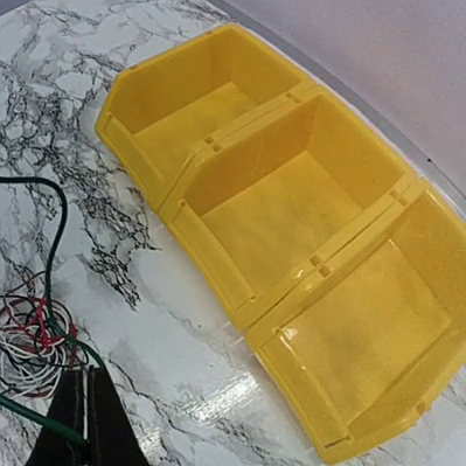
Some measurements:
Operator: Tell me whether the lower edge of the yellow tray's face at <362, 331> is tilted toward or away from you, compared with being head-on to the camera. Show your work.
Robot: Normal (right, down, forward): (0.09, -0.44, -0.89)
Result: Toward
